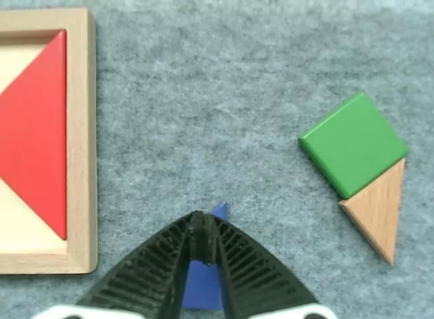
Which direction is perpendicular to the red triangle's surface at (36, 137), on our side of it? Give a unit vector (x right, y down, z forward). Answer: (-0.03, -0.04, -1.00)
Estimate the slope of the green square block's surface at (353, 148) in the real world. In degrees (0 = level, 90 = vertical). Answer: 1°
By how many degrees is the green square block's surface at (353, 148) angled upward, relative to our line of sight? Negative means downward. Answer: 5
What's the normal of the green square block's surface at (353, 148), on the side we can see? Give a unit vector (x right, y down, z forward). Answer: (-0.03, -0.04, -1.00)
